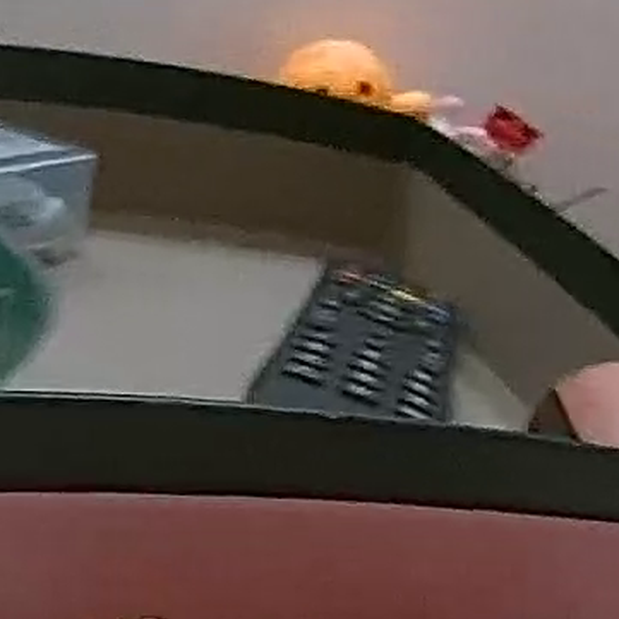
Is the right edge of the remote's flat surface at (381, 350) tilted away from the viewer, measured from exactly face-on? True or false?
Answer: true
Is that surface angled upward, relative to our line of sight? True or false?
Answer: true
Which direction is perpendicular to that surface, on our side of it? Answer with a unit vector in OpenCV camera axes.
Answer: x=0.29, y=-0.91, z=-0.30
